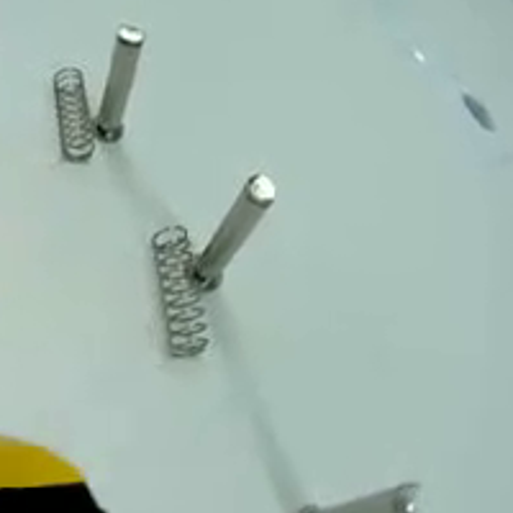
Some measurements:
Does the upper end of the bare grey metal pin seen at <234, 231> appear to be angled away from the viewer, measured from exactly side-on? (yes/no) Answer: No.
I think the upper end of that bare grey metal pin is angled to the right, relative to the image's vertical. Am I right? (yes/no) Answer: Yes.
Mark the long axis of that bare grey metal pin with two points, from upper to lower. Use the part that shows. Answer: <267, 177> and <197, 283>
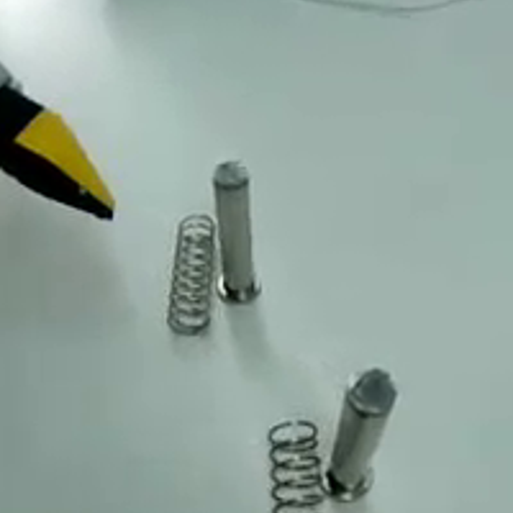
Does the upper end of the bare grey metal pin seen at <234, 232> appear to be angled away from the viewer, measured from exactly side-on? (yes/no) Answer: No.
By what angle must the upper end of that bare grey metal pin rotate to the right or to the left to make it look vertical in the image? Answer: Turn it 4 degrees right.
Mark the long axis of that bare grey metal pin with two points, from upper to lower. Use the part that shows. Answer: <230, 162> and <239, 301>
